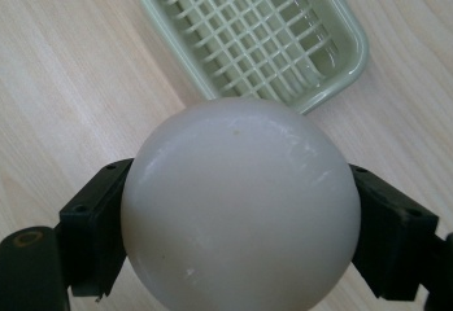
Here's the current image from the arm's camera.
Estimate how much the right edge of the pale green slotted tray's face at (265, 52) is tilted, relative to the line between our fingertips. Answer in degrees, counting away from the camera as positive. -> -7
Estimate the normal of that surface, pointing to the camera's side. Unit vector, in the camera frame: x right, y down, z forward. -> x=-0.03, y=0.14, z=-0.99
